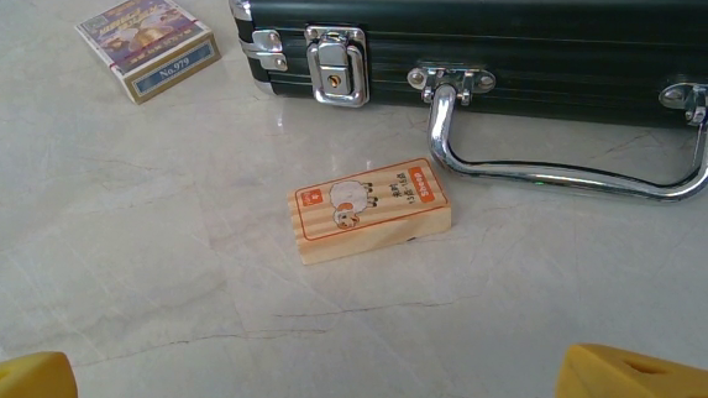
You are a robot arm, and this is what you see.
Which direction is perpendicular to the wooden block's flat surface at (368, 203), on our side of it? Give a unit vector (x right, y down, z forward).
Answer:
[-0.09, -0.60, -0.80]
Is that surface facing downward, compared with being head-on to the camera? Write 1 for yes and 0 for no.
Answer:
0
